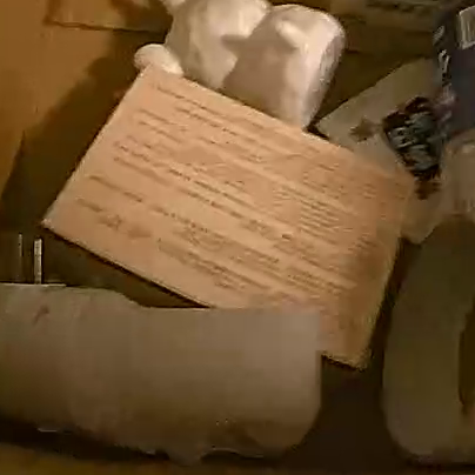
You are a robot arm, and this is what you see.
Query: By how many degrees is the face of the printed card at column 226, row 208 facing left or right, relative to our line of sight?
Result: right by 11°
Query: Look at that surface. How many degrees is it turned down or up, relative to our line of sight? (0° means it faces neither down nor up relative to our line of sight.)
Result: up by 25°
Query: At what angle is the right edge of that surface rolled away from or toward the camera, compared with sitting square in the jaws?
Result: away by 9°
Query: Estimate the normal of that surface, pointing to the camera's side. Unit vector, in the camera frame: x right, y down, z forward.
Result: (0.18, -0.39, -0.90)
